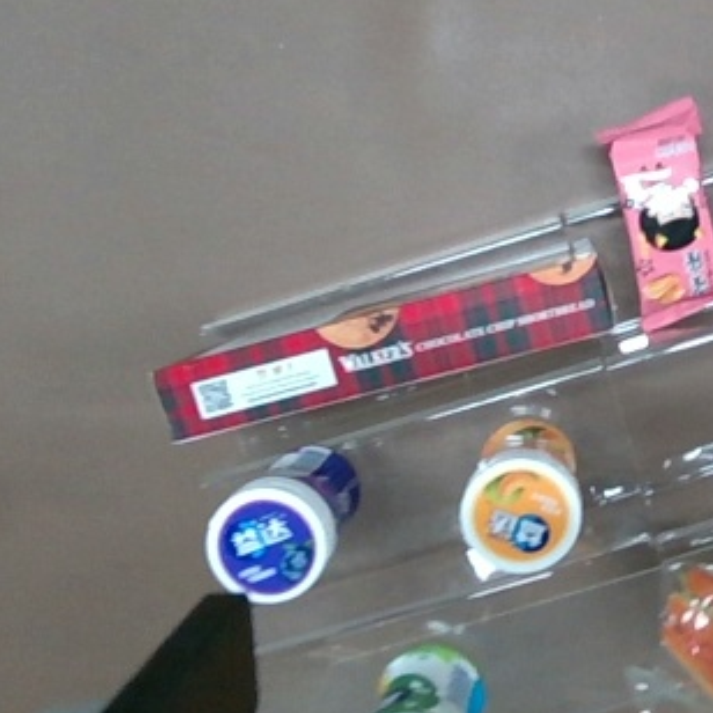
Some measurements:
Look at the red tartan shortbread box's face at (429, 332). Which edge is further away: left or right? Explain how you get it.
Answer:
Normal (right, down, forward): [-0.23, 0.21, -0.95]
Result: left
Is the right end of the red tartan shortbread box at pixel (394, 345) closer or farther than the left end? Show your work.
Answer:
Ends: right (606, 288); left (161, 407)
Axis, left to right (right, down, forward): [0.93, -0.25, -0.27]
Result: closer
